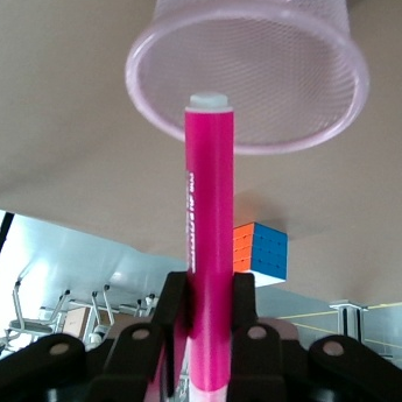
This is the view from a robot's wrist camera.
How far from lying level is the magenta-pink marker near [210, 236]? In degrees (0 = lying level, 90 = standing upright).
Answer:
48°
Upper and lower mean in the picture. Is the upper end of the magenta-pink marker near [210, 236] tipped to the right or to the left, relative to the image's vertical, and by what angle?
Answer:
1° to the left
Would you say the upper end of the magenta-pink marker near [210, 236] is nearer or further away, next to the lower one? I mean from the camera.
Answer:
nearer
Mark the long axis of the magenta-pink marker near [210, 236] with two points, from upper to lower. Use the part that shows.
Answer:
[208, 92] and [213, 401]
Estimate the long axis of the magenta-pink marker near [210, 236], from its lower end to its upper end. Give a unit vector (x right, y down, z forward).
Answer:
x=-0.02, y=-0.94, z=-0.34
